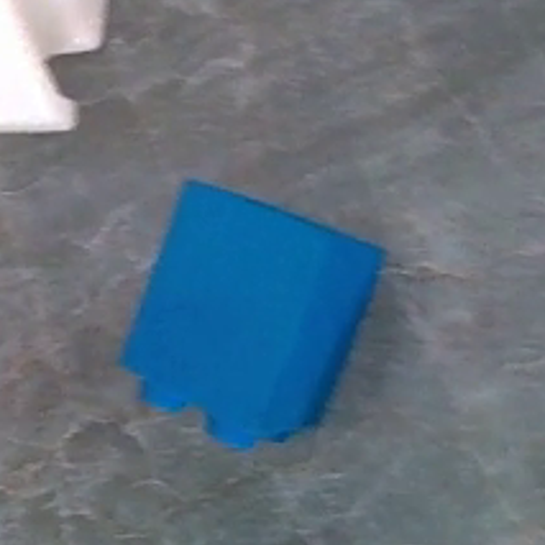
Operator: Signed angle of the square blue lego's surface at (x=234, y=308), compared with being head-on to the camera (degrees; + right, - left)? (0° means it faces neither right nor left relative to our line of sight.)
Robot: -27
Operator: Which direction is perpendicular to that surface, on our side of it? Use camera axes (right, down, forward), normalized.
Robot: (-0.41, -0.08, -0.91)
